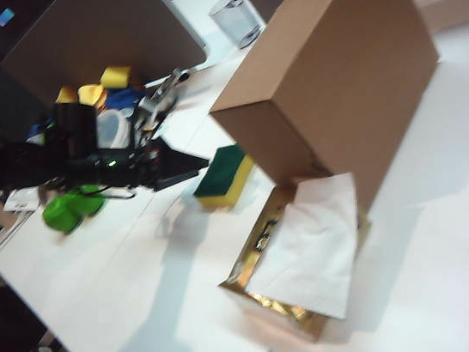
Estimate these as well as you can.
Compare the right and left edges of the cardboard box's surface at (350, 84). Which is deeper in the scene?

right

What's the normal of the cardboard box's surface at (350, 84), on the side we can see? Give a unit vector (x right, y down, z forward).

x=0.63, y=0.02, z=-0.77

